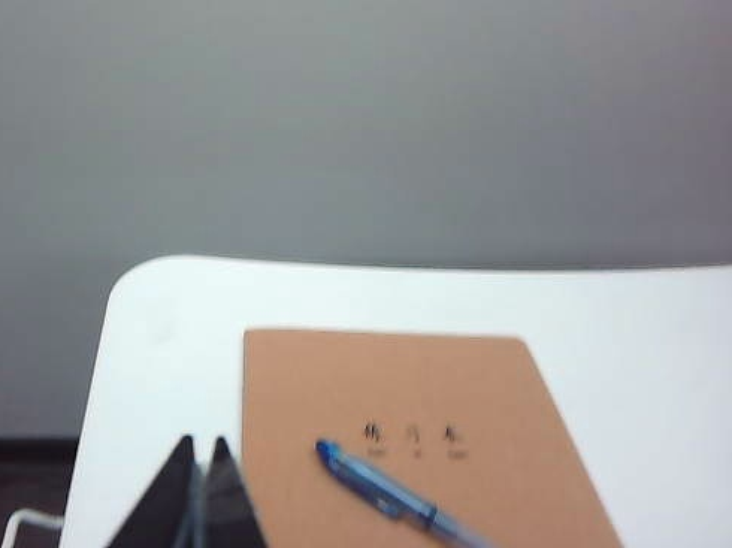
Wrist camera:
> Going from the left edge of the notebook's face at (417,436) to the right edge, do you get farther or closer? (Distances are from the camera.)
Farther.
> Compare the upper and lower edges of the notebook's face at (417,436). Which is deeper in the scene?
The upper edge.
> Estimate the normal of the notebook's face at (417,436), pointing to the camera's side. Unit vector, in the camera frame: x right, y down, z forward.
(0.12, -0.80, -0.59)
